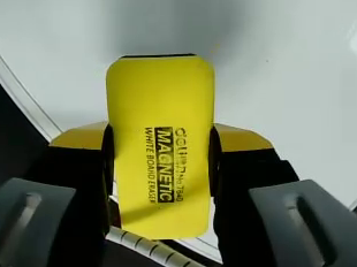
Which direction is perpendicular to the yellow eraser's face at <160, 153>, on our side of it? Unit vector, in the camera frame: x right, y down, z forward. x=0.07, y=0.33, z=-0.94
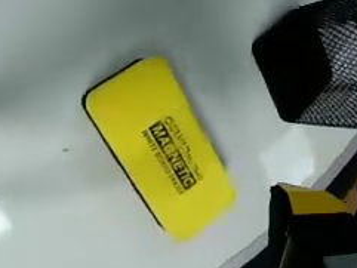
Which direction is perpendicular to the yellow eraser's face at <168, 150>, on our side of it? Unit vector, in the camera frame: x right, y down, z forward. x=0.40, y=0.14, z=-0.91
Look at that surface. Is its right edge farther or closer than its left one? farther
